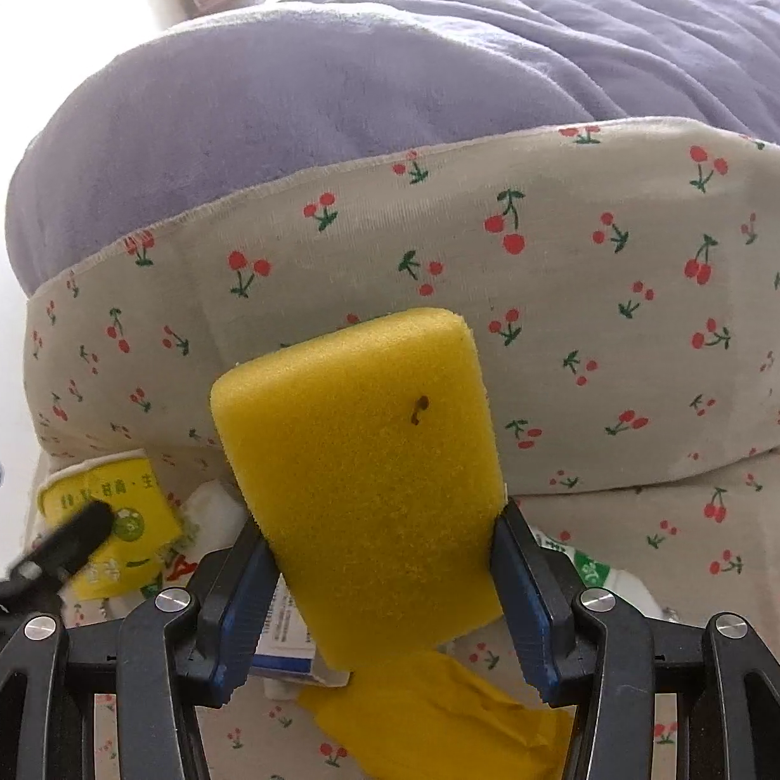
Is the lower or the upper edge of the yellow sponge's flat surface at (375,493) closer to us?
upper
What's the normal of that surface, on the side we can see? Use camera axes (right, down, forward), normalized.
[0.17, 0.19, -0.97]
